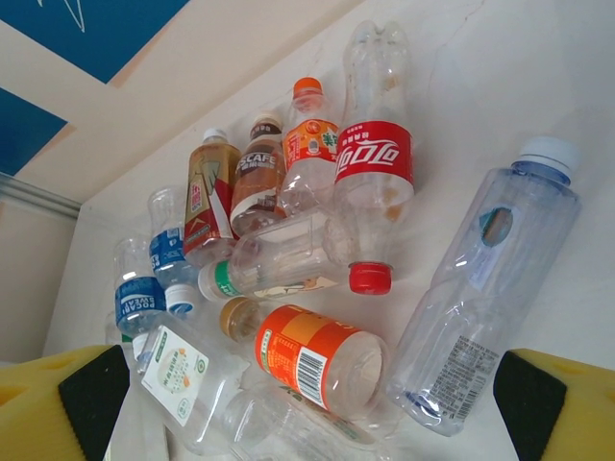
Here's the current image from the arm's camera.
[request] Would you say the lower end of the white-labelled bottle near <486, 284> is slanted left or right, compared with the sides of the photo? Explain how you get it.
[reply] Ends: lower <413, 419>; upper <562, 140>
Result: left
